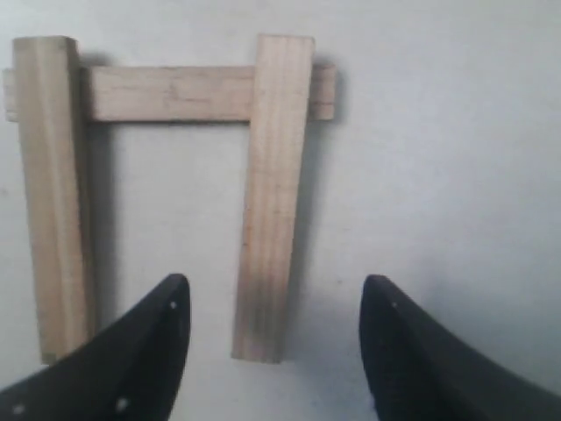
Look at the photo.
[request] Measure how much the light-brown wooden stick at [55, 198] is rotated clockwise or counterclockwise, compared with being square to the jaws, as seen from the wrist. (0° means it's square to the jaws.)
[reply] 1° CCW
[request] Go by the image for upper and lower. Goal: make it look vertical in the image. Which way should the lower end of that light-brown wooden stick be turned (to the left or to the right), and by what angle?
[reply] turn it 4° left
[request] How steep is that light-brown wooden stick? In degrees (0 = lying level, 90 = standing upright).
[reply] 3°
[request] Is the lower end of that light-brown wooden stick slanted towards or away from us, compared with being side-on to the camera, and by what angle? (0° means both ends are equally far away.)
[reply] 10° away
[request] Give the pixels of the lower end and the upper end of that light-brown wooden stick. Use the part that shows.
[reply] [66, 358] and [44, 35]
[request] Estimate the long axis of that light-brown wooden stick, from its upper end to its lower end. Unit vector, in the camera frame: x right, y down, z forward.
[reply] [-0.01, 0.98, 0.19]
